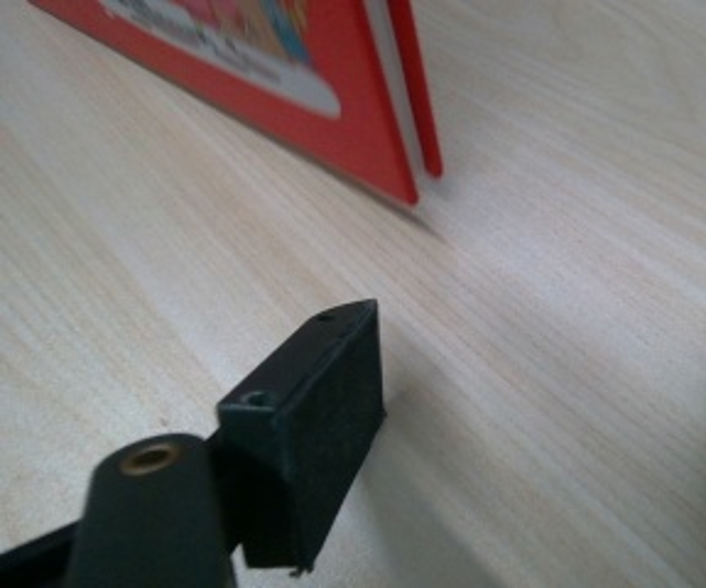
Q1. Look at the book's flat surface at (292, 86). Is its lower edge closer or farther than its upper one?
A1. farther

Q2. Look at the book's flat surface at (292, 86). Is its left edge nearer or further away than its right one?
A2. further away

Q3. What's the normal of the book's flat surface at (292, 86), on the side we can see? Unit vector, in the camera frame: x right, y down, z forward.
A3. [-0.69, 0.65, -0.30]

